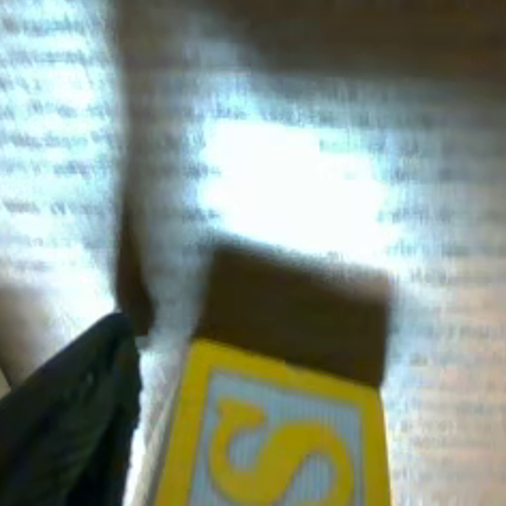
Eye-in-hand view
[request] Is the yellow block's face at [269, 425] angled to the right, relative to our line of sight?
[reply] Yes.
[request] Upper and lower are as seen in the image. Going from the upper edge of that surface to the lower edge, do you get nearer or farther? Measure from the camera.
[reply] Nearer.
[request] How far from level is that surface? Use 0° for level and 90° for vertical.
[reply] 86°.
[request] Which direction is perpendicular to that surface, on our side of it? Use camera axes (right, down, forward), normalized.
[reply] [0.25, -0.65, -0.72]
